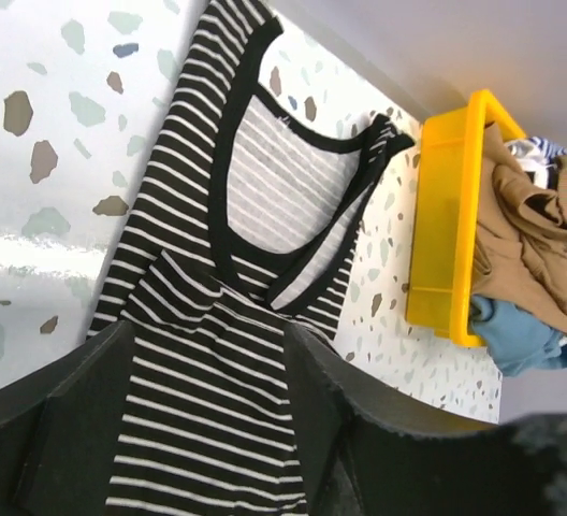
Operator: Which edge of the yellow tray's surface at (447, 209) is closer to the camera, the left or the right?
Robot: right
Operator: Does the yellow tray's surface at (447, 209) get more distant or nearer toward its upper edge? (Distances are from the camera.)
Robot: more distant
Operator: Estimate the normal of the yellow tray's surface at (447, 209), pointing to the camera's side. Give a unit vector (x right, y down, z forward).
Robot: x=-0.81, y=-0.15, z=-0.56
